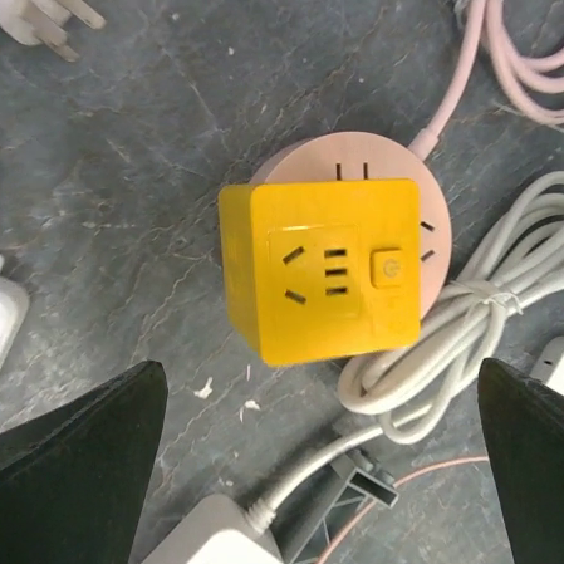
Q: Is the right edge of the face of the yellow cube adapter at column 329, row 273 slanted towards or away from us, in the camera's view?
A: away
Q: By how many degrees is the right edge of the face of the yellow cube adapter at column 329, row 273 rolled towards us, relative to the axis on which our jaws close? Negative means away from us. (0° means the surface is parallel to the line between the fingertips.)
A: -19
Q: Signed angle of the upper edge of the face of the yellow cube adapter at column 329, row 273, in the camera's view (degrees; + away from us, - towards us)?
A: -8
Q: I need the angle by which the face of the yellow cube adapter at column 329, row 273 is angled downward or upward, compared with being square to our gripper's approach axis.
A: 40° up
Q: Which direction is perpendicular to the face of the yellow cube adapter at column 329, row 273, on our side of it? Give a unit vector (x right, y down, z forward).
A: x=0.25, y=0.14, z=-0.96
